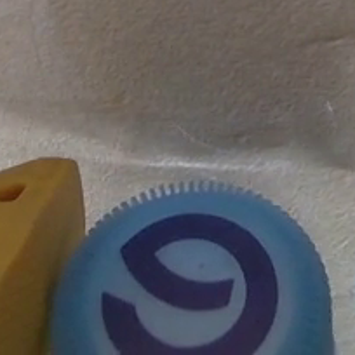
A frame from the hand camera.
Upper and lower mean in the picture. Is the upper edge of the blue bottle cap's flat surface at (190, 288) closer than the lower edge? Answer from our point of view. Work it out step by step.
Normal (right, down, forward): [-0.07, -0.60, -0.80]
Result: No
